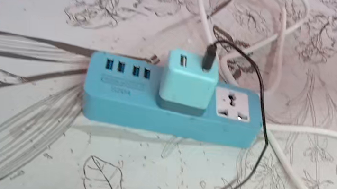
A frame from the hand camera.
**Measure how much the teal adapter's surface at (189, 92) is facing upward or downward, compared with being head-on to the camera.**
Down by 45 deg

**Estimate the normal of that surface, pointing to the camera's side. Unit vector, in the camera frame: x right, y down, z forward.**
[-0.09, 0.71, -0.70]

